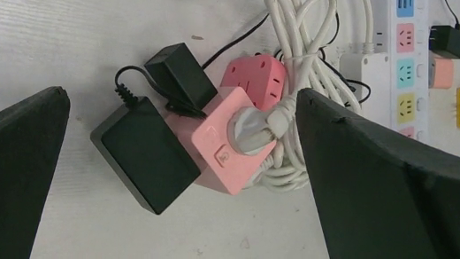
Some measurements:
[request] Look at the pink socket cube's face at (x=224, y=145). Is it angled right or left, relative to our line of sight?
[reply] right
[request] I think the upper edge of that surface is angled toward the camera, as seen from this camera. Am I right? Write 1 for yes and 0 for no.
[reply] 1
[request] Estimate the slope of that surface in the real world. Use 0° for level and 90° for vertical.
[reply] 6 degrees
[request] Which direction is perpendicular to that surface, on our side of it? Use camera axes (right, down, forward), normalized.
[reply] (0.53, 0.11, -0.84)
